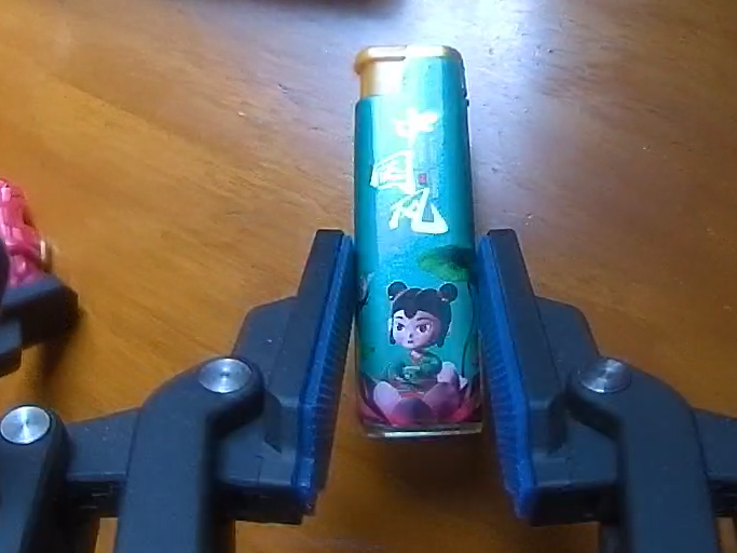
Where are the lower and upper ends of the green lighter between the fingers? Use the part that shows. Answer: <420, 435> and <410, 45>
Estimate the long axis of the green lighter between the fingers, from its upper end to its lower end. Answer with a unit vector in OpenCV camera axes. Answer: [0.00, 0.99, -0.17]
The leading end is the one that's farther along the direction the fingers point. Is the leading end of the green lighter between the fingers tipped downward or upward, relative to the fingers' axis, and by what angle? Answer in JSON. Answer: {"direction": "up", "degrees": 48}
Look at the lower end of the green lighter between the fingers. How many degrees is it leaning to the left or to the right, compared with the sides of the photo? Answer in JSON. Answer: {"direction": "right", "degrees": 1}
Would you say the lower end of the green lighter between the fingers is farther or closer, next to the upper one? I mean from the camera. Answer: Closer
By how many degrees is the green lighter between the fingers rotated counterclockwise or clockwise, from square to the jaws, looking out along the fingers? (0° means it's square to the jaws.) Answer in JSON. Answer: {"direction": "CCW", "degrees": 2}
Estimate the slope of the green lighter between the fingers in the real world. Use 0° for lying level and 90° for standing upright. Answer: 1°
